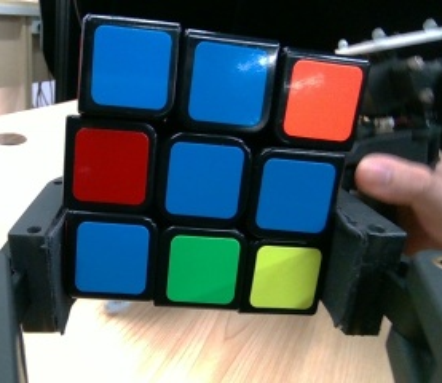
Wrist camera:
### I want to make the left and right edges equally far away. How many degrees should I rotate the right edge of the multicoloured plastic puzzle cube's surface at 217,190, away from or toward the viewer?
Turn it 11 deg toward the viewer

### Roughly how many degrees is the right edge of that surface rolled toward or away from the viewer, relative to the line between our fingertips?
0 deg

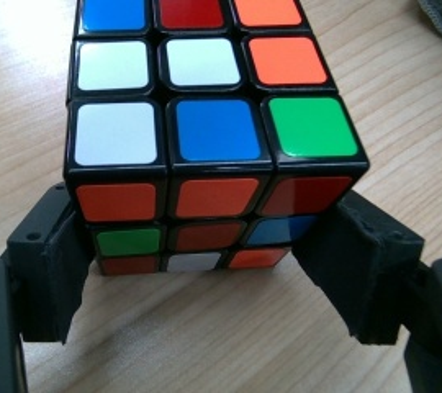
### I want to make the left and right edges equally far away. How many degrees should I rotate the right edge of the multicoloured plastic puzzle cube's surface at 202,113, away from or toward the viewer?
Turn it 11 deg toward the viewer

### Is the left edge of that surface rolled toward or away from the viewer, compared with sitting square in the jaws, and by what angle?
3 deg toward the viewer

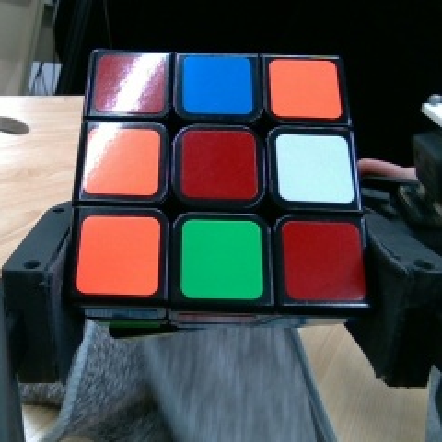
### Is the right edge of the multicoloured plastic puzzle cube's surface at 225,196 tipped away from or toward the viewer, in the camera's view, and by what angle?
7 deg away from the viewer

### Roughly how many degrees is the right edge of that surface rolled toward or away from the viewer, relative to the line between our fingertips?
2 deg toward the viewer

